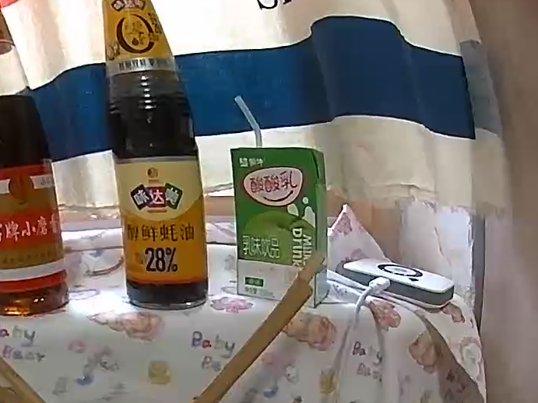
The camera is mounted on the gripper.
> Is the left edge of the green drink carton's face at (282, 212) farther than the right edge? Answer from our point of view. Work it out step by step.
Normal (right, down, forward): (-0.32, 0.03, -0.95)
Result: Yes.
